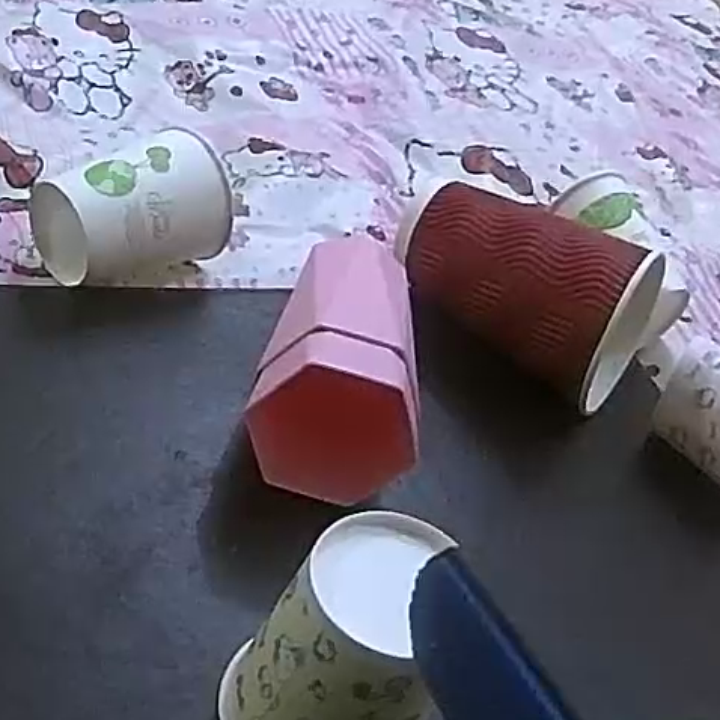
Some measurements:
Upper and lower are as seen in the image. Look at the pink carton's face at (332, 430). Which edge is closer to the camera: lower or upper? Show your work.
Normal (right, down, forward): [-0.04, 0.53, -0.84]
Result: Upper
